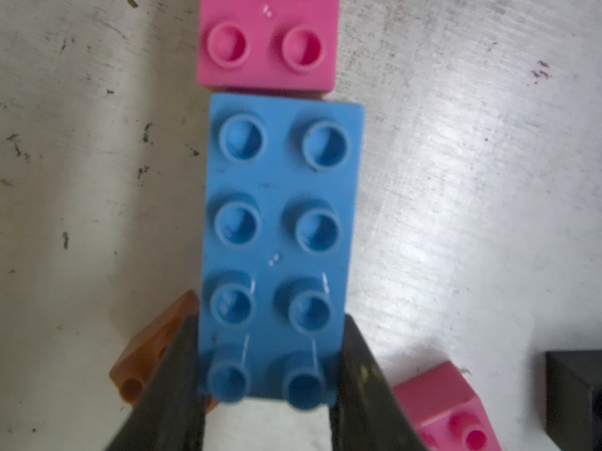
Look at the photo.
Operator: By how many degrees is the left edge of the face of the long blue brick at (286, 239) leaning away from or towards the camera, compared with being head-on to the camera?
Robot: 3° towards
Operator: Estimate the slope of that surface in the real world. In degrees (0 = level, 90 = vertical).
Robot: 4°
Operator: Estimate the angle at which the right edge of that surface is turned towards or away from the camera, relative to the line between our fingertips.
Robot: 0°
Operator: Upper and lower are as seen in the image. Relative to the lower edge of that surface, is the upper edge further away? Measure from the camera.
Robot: No
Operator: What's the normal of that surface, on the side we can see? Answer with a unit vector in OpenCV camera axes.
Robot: x=0.09, y=0.33, z=-0.94
